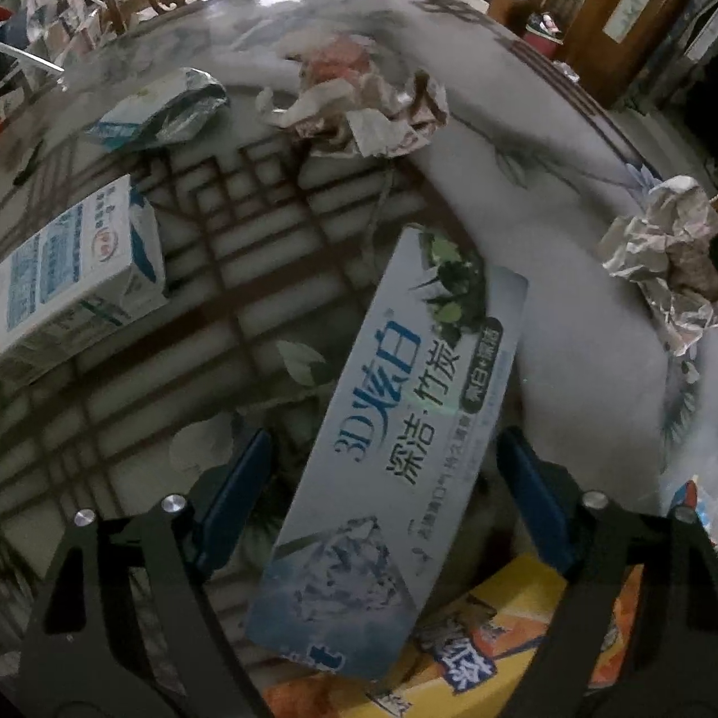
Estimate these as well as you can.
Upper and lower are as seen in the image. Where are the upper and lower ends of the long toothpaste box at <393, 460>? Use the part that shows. <465, 242> and <309, 666>
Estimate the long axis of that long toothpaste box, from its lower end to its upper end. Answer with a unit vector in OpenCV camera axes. x=0.36, y=-0.91, z=0.22
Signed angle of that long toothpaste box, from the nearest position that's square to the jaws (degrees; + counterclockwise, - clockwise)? -23
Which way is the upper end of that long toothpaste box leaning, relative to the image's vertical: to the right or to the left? To the right.
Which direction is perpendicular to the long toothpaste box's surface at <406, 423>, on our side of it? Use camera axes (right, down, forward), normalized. x=0.06, y=-0.20, z=-0.98
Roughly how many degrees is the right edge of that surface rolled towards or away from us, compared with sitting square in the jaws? 7 degrees away from us.
